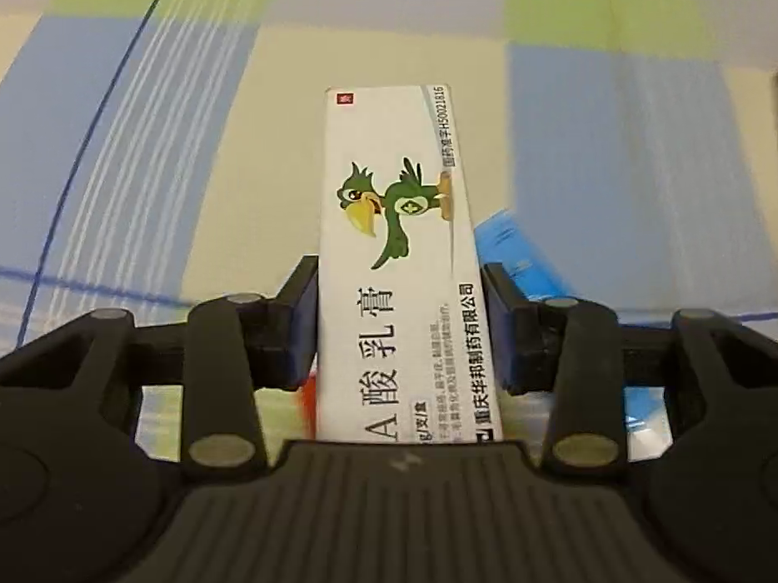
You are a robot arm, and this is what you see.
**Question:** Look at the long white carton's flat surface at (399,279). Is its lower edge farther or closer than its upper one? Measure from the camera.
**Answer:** closer

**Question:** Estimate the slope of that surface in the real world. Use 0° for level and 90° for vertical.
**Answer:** 9 degrees

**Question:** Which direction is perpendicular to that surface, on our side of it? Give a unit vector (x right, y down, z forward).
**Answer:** (-0.03, -0.49, -0.87)

